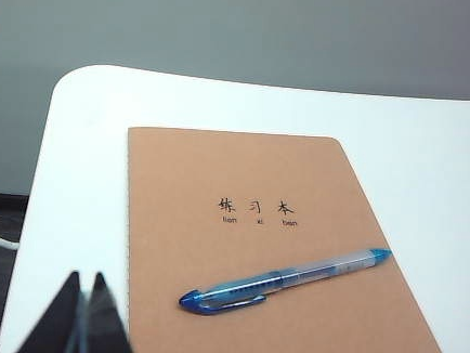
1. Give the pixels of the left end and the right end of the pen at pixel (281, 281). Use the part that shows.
(180, 309) and (390, 251)
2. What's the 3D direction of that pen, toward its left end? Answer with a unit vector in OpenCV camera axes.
(-0.87, 0.19, -0.46)
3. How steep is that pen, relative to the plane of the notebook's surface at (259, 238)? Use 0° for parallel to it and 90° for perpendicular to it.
1°
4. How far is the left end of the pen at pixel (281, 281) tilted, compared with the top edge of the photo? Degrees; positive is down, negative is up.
15
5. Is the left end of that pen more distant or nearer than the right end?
nearer
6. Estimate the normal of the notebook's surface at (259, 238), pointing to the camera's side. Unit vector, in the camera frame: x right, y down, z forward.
(0.21, -0.69, -0.70)
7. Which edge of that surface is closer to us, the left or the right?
the left edge
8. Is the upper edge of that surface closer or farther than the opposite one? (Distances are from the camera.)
farther
